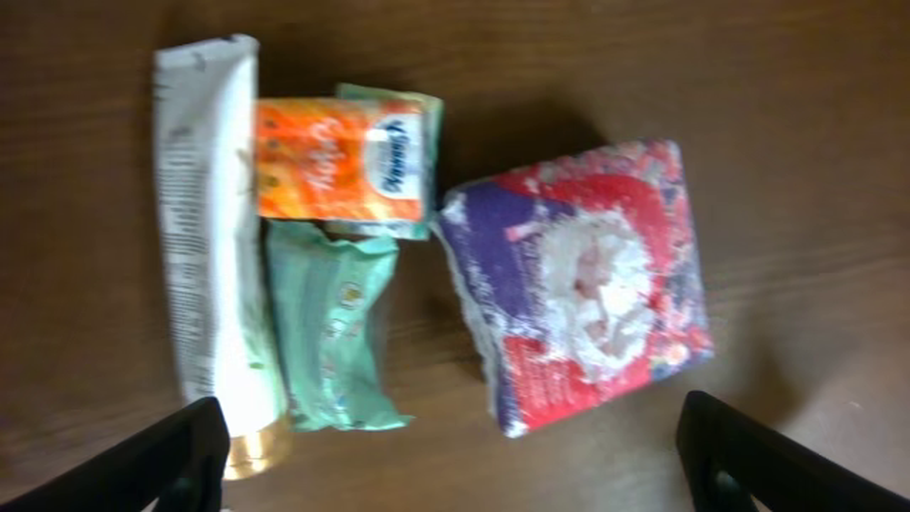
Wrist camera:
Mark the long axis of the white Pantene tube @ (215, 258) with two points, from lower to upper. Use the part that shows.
(247, 475) and (184, 30)
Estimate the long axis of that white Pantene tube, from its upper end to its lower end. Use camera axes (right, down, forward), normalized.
(0.06, 0.99, 0.15)
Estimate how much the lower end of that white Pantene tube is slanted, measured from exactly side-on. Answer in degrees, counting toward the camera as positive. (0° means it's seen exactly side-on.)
-7
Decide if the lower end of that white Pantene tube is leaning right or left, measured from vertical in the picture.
right
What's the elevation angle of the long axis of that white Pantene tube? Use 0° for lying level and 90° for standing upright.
2°
